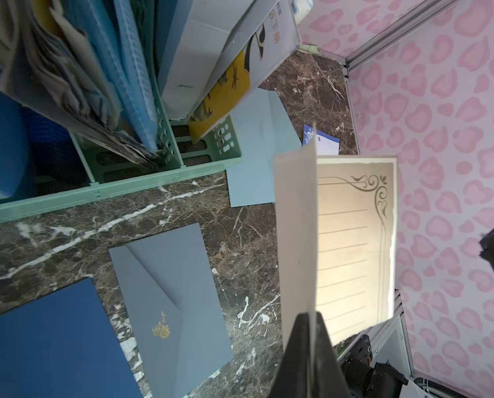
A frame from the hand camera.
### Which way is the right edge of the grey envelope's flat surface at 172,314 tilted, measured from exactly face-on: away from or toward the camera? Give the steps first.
Normal (right, down, forward): x=0.45, y=-0.09, z=-0.89
Result: Away

